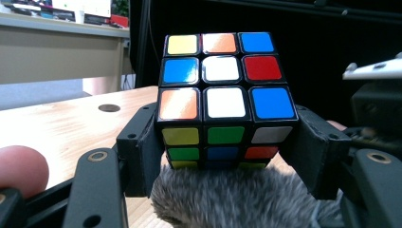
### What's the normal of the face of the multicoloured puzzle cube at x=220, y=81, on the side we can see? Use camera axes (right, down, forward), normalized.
x=-0.04, y=-0.49, z=-0.87

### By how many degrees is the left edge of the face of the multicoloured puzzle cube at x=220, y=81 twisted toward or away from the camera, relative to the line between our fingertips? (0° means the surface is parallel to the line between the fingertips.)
Away by 2 degrees.

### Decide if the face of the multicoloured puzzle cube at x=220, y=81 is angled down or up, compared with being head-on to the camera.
Up.

